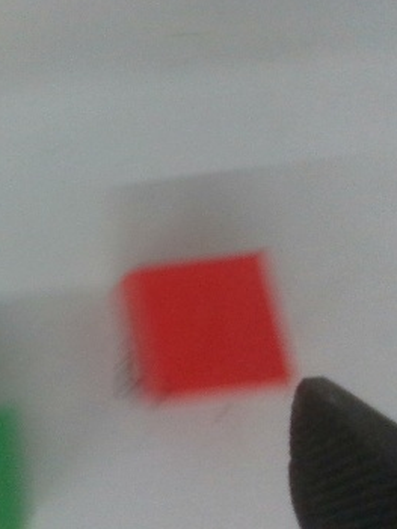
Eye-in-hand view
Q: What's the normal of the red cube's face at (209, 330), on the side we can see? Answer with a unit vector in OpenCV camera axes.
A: x=0.14, y=-0.25, z=-0.96
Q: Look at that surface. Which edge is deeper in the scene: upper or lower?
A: upper
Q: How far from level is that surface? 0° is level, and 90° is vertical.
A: 8 deg
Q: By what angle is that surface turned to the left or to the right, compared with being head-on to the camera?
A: 9 deg right
